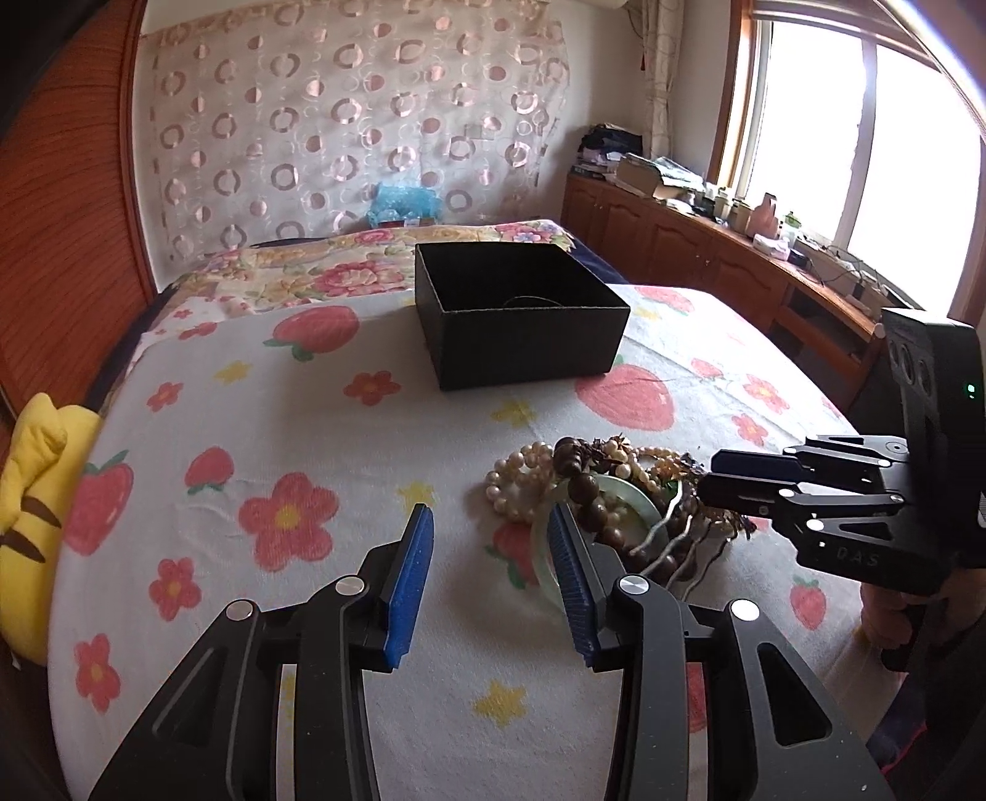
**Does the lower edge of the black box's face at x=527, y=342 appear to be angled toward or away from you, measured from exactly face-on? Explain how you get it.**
Normal (right, down, forward): x=0.29, y=0.66, z=-0.69
Result: Away from me.

